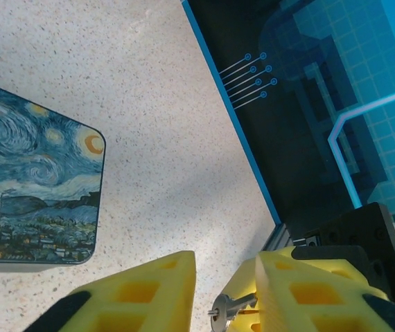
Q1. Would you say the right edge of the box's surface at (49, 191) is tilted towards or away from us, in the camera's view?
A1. Away

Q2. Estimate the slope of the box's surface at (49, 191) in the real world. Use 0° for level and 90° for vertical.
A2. 1°

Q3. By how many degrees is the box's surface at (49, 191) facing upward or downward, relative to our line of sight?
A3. 16° up

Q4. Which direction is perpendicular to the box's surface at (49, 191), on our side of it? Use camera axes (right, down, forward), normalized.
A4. [0.76, -0.31, -0.57]

